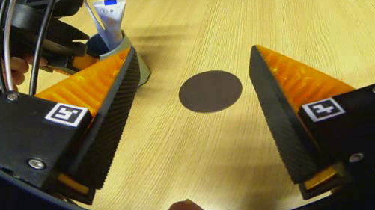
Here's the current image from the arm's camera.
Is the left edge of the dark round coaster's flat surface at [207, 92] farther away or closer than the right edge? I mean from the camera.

farther away

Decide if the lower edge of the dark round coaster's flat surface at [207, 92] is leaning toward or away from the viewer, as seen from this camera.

toward the viewer

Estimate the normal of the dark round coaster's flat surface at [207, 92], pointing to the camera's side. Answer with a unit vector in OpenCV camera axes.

[-0.32, -0.45, -0.83]

